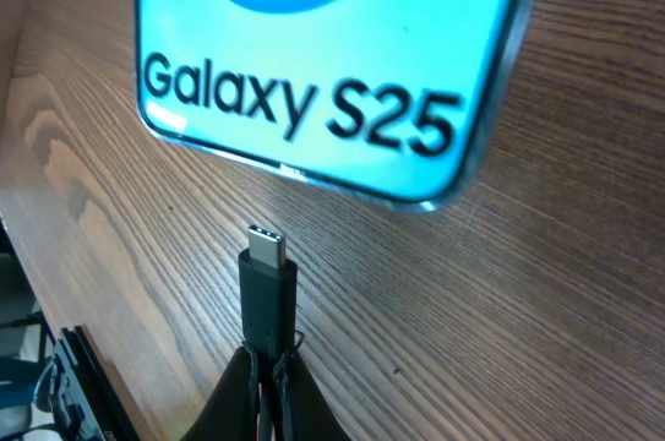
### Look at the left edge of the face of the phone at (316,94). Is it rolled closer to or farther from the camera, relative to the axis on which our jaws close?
Farther.

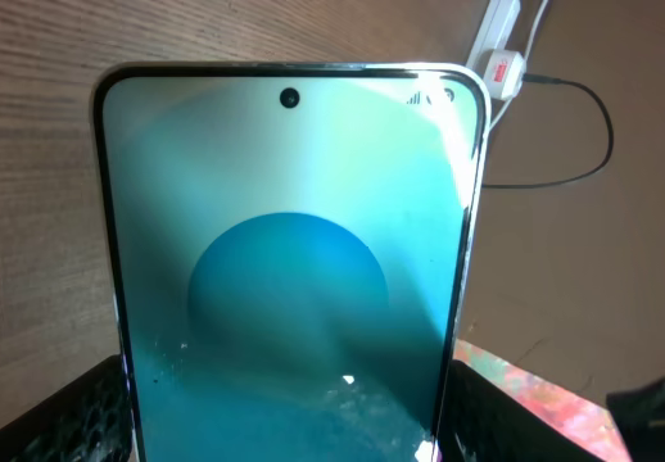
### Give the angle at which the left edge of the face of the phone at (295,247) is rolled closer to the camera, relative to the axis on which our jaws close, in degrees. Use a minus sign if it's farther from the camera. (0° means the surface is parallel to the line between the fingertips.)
-1

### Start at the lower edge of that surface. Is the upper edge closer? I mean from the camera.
Yes.

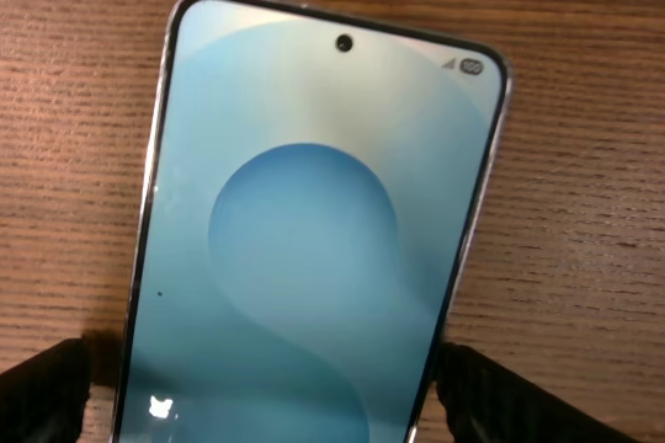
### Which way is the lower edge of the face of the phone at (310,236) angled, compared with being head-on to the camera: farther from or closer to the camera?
Farther.

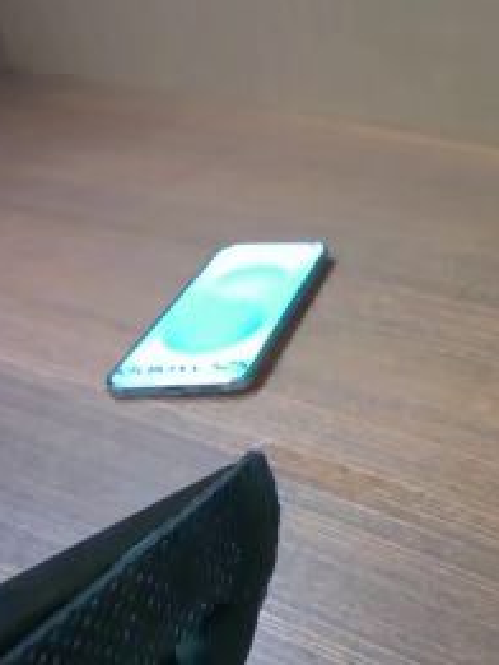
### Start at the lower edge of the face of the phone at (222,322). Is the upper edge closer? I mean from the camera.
No.

